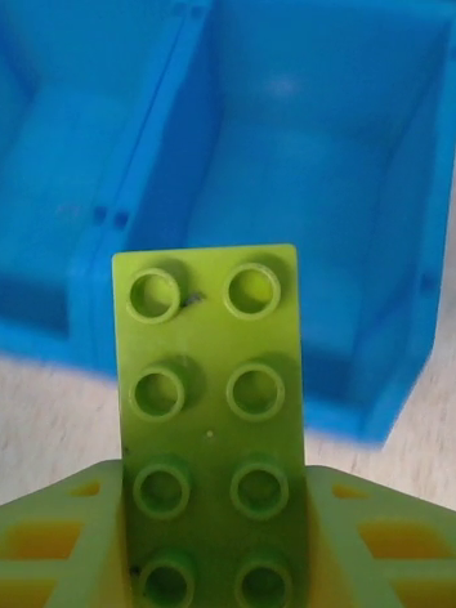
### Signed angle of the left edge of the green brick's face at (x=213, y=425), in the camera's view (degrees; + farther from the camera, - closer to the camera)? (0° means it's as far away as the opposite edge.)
3

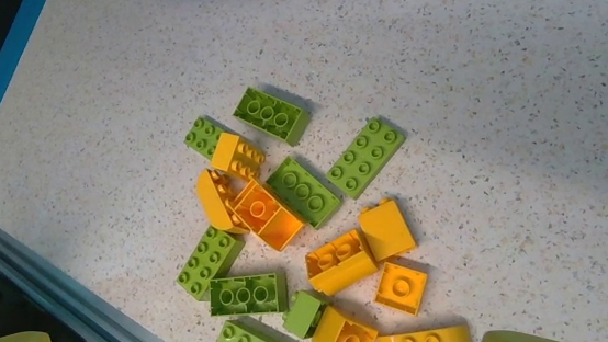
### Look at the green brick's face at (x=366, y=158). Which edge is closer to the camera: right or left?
The right edge.

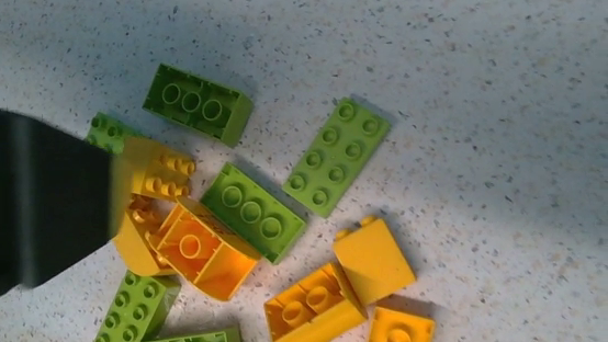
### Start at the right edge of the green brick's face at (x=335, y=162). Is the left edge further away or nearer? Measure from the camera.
Further away.

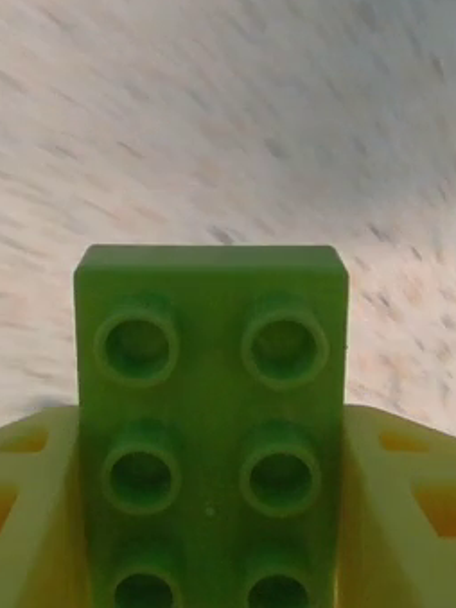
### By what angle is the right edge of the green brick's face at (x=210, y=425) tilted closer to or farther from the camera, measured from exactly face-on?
1° closer to the camera.

